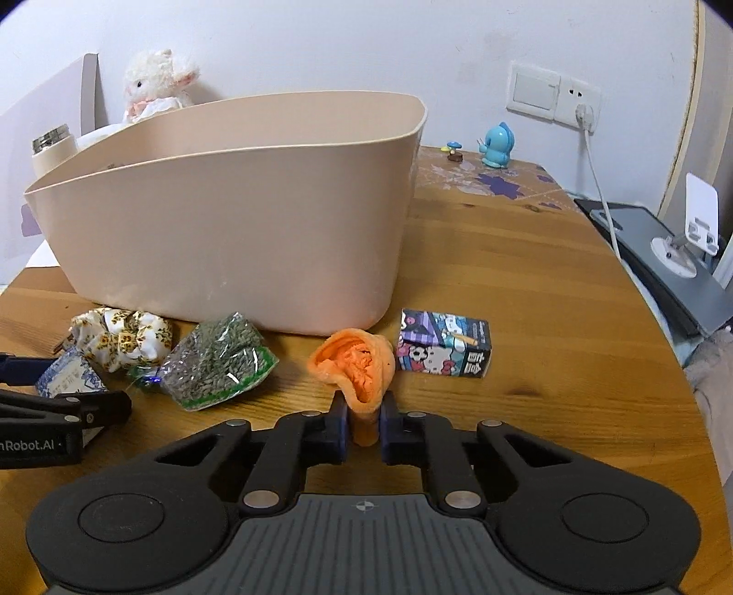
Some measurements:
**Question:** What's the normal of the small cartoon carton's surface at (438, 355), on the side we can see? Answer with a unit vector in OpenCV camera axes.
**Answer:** [-0.16, 0.56, -0.81]

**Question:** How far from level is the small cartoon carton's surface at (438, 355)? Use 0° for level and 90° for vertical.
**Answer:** 84°

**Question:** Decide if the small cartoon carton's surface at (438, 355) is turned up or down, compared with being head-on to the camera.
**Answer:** Down

